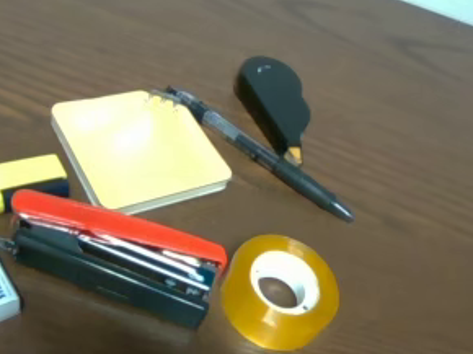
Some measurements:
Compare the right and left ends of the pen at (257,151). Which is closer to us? Right
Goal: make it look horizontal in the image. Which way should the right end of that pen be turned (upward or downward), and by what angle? Turn it up by 36°
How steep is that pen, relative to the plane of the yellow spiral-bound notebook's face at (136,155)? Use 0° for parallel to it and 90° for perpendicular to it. 1°
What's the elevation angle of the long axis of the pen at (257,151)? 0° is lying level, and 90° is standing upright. 0°
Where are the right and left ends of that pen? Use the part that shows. (352,219) and (161,83)
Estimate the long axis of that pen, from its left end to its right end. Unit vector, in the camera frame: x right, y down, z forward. [0.78, 0.58, -0.23]
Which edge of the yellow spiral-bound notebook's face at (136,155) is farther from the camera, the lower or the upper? Upper
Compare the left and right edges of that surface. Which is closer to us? Left
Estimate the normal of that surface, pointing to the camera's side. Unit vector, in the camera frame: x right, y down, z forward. [0.30, -0.65, -0.70]
